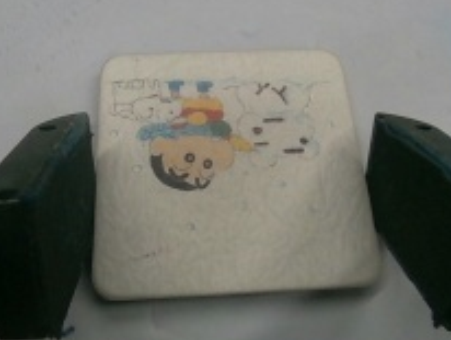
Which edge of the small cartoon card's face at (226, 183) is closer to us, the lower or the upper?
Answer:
lower
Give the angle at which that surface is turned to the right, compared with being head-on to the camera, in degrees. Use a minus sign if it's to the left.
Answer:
3
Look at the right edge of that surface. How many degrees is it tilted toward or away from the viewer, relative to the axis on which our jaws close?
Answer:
1 degree away
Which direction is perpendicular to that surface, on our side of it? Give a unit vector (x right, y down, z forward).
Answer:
(0.05, -0.41, -0.91)
